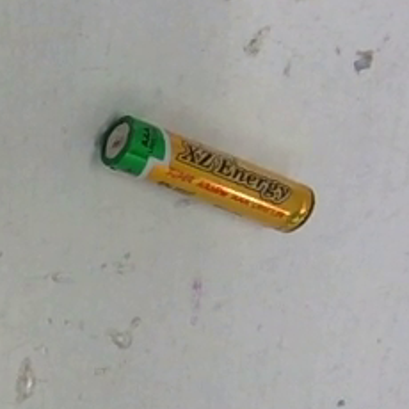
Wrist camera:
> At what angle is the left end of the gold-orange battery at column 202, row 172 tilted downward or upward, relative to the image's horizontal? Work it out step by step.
Ends: left column 103, row 134; right column 310, row 214
Result: upward by 21°
